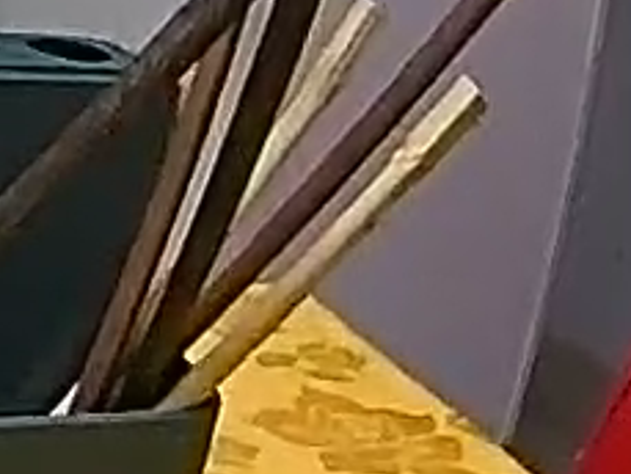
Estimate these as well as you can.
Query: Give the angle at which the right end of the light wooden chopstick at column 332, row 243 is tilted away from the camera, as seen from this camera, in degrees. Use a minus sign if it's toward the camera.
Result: -9
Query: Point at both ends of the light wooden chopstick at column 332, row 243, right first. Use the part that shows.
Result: column 480, row 89 and column 177, row 391
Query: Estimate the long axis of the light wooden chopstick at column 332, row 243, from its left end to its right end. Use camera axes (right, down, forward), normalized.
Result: (0.74, -0.66, -0.15)
